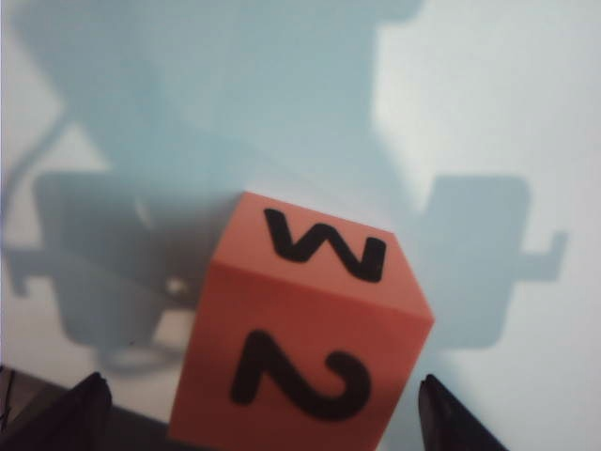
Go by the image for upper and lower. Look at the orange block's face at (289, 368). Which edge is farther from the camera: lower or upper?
the lower edge
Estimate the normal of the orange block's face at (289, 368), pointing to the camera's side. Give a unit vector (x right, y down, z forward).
(-0.02, 0.32, -0.95)
